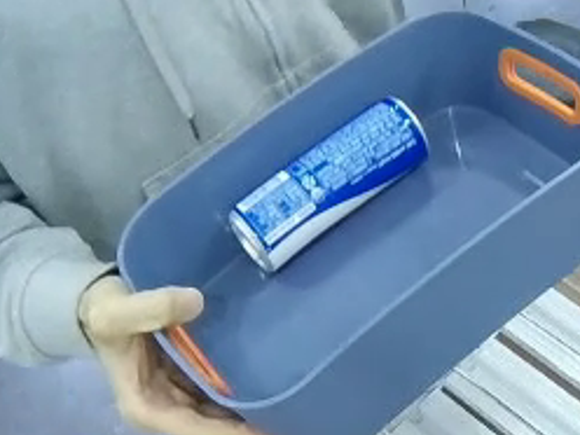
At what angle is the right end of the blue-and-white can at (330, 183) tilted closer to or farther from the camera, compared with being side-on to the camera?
farther from the camera by 16 deg
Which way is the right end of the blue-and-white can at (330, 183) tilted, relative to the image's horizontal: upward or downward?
upward
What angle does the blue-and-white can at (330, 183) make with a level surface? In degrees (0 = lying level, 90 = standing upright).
2 deg
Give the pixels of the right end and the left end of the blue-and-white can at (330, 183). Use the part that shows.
(420, 124) and (244, 246)
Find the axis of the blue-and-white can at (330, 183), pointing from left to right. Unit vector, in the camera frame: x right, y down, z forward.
(0.79, -0.57, 0.22)
